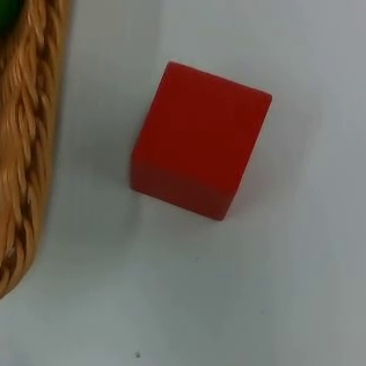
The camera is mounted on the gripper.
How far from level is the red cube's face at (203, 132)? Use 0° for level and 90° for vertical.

2°.

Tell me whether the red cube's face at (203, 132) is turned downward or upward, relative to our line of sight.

Up.

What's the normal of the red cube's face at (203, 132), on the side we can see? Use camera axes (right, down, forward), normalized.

x=0.09, y=-0.30, z=-0.95

